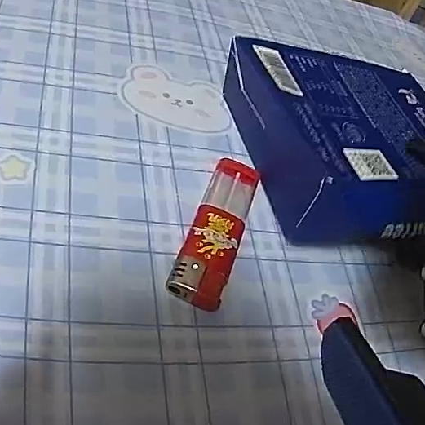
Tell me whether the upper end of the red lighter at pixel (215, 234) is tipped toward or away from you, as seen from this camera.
Away.

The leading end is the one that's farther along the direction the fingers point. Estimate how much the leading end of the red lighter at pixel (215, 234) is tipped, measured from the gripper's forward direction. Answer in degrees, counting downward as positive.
-26

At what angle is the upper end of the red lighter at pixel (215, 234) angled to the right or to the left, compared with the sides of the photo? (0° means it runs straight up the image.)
Right by 20 degrees.

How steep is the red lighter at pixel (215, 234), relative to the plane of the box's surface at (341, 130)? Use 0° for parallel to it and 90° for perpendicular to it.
3 degrees.

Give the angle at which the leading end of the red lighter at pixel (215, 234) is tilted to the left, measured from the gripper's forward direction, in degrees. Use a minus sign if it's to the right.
-22

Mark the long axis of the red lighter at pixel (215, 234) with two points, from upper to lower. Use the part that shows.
(240, 162) and (188, 305)

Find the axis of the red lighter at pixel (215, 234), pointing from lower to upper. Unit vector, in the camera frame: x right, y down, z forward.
x=0.25, y=-0.66, z=0.71

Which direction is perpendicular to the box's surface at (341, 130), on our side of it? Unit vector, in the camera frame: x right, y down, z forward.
x=0.37, y=-0.57, z=-0.74

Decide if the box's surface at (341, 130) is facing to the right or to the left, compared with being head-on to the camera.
Right.

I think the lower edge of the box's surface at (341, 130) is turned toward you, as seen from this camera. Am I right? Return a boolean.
True

